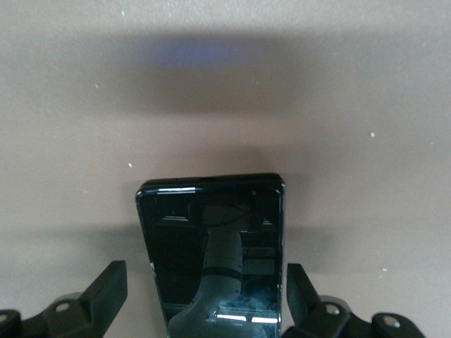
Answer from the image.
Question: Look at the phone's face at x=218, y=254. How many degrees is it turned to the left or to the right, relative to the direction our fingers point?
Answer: left by 3 deg

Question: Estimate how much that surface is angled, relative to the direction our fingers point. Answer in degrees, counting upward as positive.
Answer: -15

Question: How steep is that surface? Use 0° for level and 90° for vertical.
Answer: 4 deg

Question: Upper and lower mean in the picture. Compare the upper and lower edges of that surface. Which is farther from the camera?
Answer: lower

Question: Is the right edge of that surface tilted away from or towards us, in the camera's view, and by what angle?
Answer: towards by 5 deg

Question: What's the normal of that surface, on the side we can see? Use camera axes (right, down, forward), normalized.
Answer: [-0.05, 0.36, -0.93]

